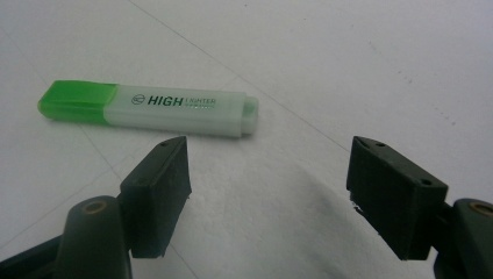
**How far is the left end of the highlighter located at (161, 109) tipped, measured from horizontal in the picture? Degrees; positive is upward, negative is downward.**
6

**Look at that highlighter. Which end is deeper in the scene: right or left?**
left

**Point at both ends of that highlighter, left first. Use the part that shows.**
(37, 97) and (257, 119)

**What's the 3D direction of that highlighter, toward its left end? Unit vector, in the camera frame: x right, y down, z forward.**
x=-0.99, y=-0.11, z=0.10

